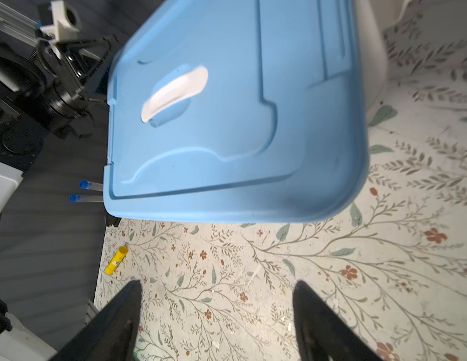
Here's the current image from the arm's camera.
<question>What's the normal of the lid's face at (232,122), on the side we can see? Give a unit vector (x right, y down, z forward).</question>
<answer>x=-0.59, y=-0.13, z=-0.80</answer>
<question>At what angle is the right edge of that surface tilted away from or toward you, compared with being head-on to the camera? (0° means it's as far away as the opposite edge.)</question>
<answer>39 deg toward me.</answer>
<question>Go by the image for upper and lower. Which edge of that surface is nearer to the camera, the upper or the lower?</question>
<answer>The lower edge.</answer>
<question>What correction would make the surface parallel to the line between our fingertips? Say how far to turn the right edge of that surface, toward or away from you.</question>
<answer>Turn it 41 deg away from me.</answer>
